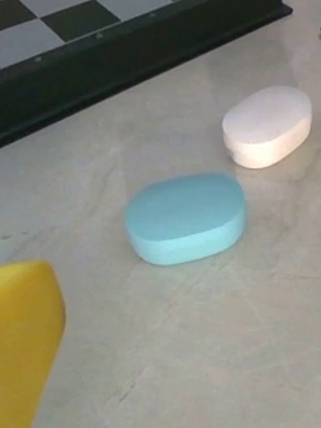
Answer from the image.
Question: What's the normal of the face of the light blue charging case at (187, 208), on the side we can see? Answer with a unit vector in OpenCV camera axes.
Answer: [-0.15, -0.61, -0.77]

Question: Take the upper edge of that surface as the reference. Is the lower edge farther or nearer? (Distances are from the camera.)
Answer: nearer

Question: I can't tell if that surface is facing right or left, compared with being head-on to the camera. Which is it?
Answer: left

